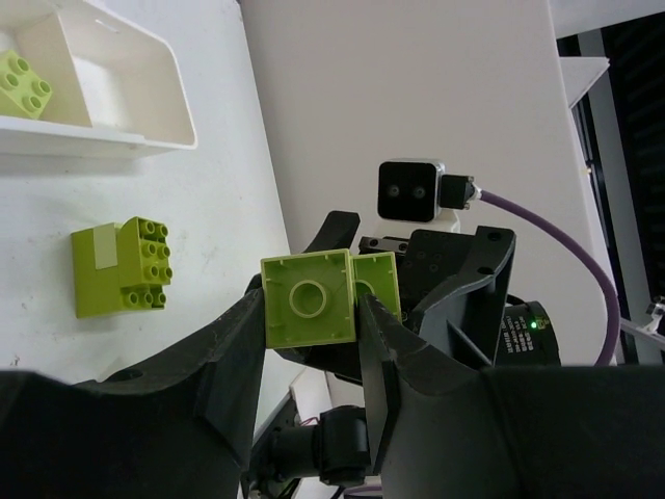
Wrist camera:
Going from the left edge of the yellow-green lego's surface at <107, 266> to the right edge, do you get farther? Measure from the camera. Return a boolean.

false

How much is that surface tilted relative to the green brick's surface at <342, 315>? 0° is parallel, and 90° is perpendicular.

11 deg

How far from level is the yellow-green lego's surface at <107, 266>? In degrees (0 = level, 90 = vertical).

89 deg

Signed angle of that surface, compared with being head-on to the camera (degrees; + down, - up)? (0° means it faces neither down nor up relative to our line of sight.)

-6

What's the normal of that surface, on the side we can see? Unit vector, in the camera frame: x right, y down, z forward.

[-0.25, -0.11, -0.96]

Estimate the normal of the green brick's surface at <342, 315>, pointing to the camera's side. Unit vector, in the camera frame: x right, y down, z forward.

[-0.07, -0.18, -0.98]

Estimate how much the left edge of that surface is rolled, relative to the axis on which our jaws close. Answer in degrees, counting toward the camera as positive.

-3

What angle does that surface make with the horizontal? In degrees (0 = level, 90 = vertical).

80 deg

